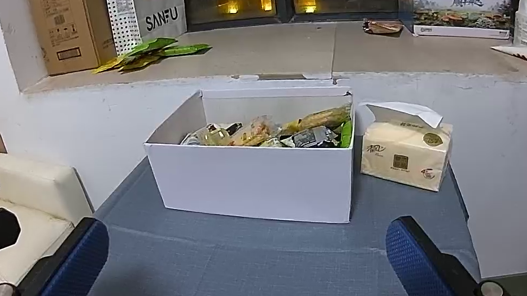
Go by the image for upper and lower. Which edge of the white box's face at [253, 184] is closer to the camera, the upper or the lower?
the upper edge
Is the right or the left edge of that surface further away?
the left edge
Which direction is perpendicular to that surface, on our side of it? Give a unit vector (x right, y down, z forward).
x=-0.23, y=0.53, z=-0.82
